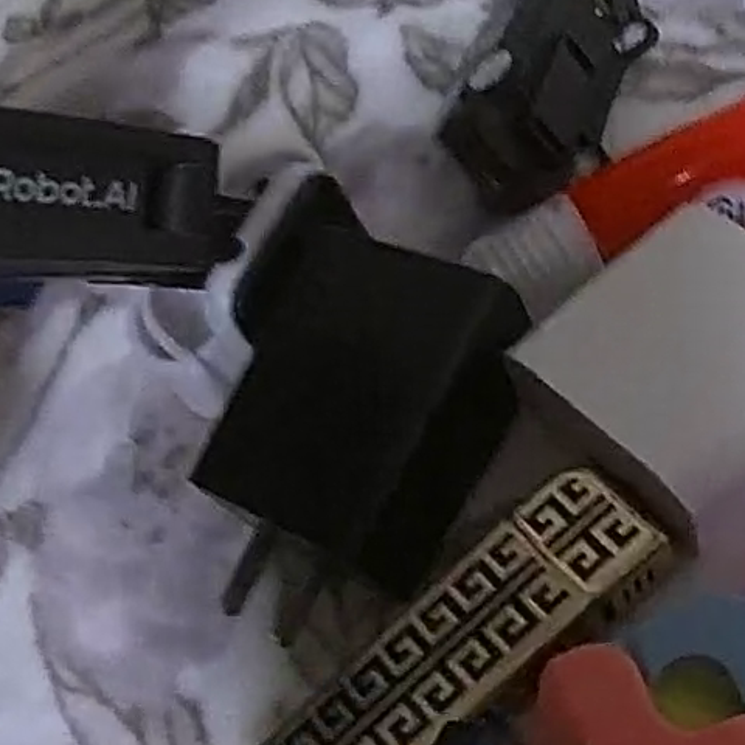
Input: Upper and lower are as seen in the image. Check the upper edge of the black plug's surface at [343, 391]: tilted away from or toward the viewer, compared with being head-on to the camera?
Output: Away from the viewer
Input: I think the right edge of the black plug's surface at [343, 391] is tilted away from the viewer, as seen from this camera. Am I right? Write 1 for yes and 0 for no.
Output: 0
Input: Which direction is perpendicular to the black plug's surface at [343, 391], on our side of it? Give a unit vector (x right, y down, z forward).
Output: (-0.39, -0.43, -0.82)
